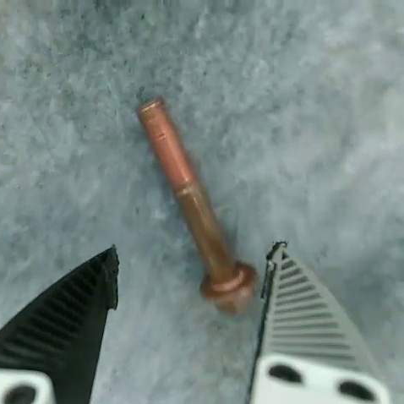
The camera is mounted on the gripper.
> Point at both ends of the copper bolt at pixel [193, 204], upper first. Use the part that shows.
[147, 102] and [241, 310]
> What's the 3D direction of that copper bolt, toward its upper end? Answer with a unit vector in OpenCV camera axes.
[-0.38, -0.88, -0.27]
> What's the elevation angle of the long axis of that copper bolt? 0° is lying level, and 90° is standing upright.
4°
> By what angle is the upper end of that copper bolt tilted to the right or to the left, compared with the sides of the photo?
Left by 24°
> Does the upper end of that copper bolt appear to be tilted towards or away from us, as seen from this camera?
Towards
